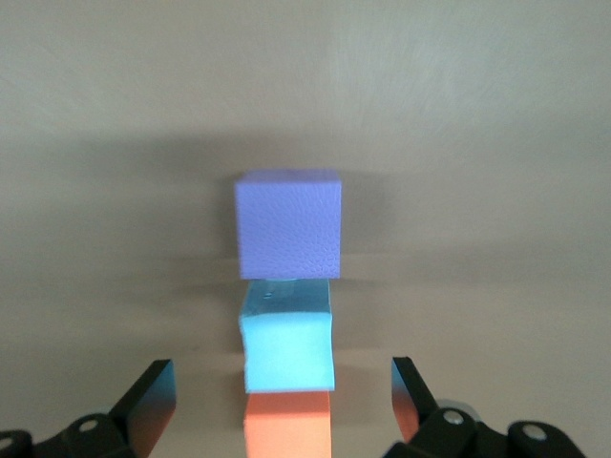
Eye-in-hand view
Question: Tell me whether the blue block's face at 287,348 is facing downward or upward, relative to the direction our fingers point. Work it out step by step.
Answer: Normal (right, down, forward): [-0.04, 0.30, -0.95]
Fingers: [0.00, -0.11, 0.99]
Result: down

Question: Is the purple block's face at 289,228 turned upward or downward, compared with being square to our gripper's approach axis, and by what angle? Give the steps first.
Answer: Normal (right, down, forward): [0.00, 0.30, -0.95]
Fingers: [0.00, -0.11, 0.99]
Result: down by 11 degrees

